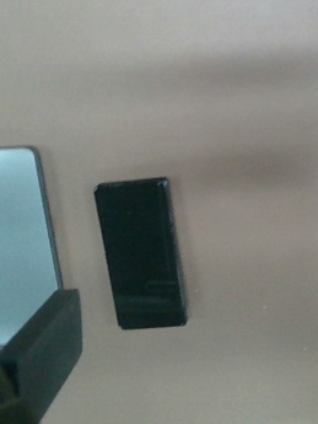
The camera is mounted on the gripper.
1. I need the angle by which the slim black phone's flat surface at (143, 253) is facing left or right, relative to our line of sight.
left by 15 deg
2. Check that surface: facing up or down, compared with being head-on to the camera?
down
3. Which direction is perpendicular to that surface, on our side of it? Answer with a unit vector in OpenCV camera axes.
x=-0.21, y=0.38, z=-0.90
